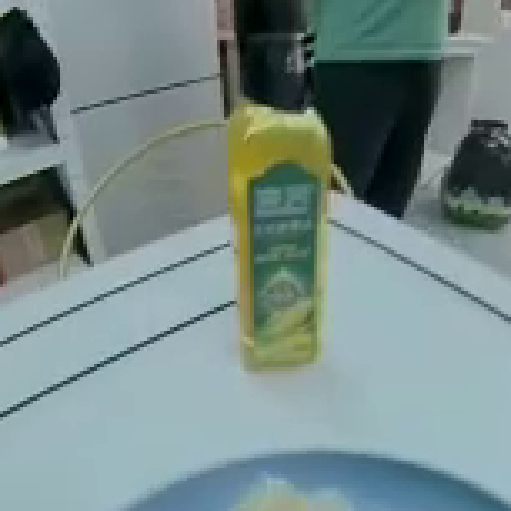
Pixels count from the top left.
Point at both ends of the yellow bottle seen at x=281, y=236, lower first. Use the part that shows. x=284, y=364 and x=277, y=100
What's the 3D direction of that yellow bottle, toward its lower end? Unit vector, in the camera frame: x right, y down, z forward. (0.05, 0.88, 0.47)
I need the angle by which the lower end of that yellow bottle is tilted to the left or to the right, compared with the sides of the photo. 1° right
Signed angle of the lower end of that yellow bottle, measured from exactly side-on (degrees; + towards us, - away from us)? -28
